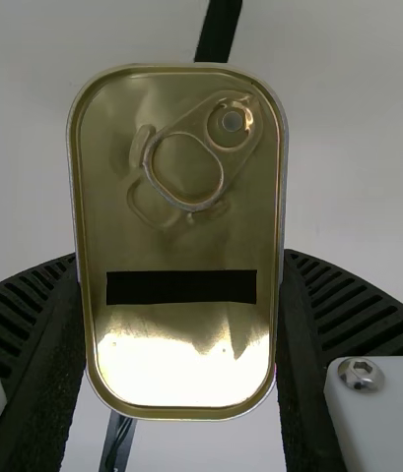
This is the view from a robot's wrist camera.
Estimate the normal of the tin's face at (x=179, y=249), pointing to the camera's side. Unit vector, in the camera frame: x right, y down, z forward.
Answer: [-0.02, 0.19, -0.98]
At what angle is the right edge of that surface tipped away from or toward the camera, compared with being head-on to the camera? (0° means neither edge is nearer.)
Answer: toward by 4°
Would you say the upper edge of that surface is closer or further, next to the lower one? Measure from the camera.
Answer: closer
